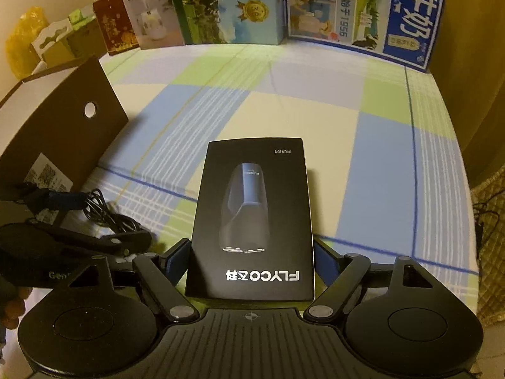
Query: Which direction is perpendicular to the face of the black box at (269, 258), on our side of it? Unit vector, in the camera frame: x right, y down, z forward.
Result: (-0.08, -0.51, -0.85)
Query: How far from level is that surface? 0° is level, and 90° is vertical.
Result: 1 deg
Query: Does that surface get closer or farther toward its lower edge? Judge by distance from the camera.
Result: closer
